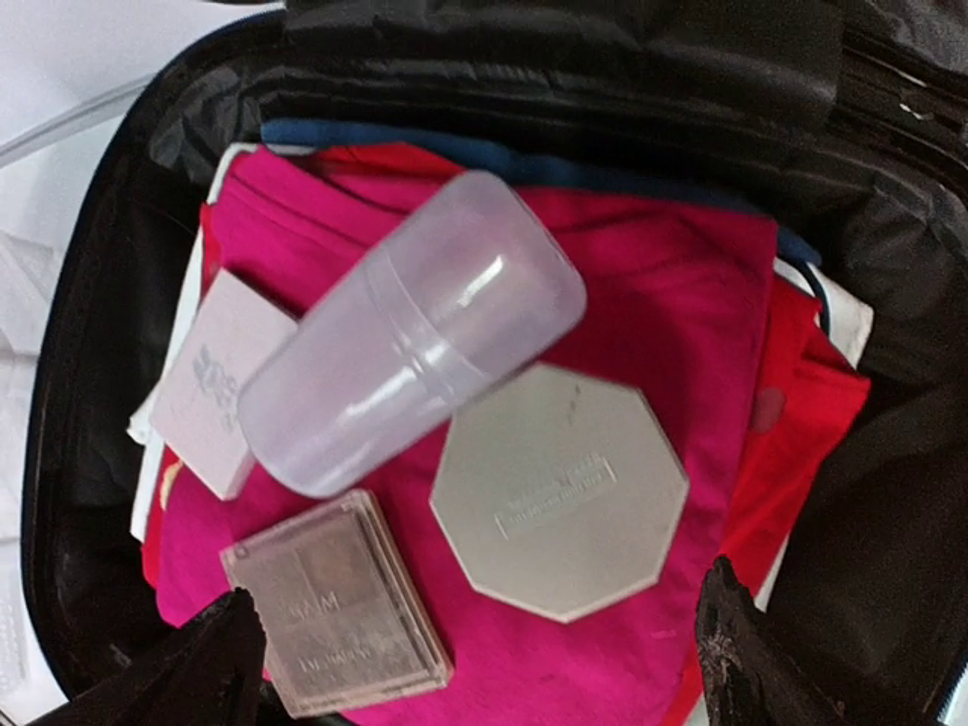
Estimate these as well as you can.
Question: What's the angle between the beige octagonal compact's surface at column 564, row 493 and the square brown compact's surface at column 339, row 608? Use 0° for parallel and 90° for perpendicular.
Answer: 3°

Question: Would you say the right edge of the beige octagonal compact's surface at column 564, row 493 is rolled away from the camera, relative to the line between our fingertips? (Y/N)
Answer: N

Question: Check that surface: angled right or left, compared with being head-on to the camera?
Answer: left

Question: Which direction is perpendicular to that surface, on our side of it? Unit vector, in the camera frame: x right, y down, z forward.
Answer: (-0.30, -0.09, -0.95)

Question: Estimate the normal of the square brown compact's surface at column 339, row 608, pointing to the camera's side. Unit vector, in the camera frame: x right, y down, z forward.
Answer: (-0.26, -0.13, -0.96)

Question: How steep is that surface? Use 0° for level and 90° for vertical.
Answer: 4°

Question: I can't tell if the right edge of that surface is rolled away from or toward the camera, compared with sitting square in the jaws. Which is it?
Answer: toward

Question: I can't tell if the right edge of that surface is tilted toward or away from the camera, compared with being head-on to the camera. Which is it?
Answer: toward

